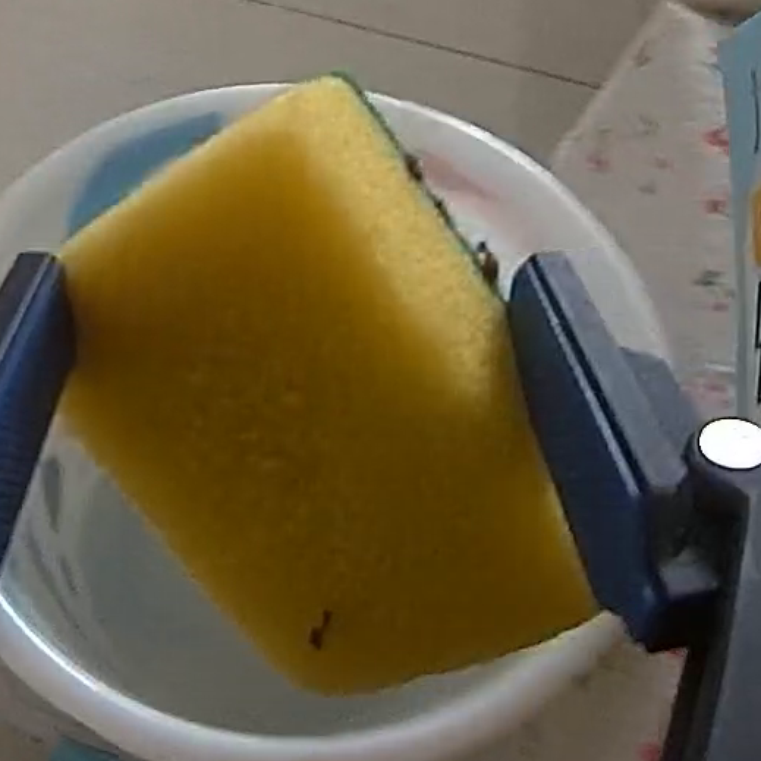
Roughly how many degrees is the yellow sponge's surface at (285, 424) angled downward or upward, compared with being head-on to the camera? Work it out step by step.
Normal (right, down, forward): (-0.10, 0.35, -0.93)
Result: 23 degrees down.
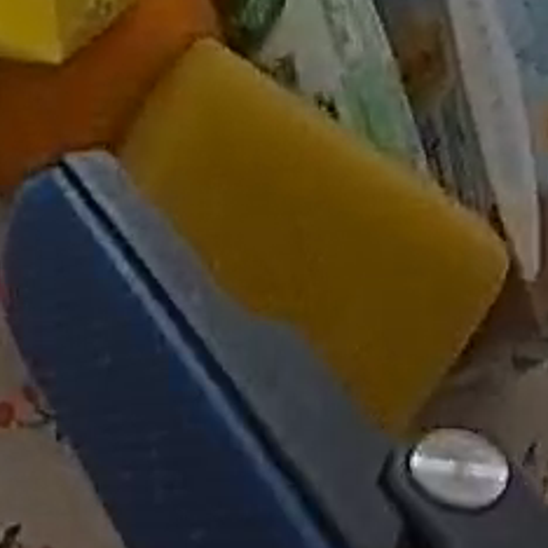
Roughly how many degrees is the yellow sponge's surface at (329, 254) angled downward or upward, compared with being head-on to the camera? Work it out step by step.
Normal (right, down, forward): (0.28, 0.28, -0.92)
Result: 16 degrees down.
